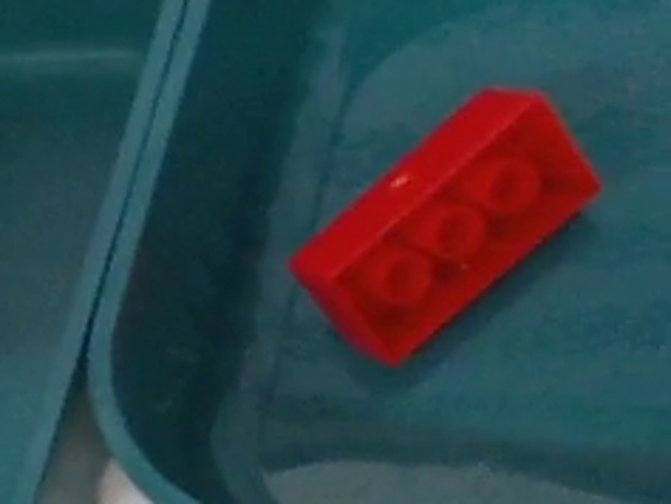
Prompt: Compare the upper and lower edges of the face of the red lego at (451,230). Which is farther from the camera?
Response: lower

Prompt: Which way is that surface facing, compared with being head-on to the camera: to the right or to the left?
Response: right

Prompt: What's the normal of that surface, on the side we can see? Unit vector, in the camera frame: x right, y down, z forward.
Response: x=0.45, y=0.20, z=-0.87

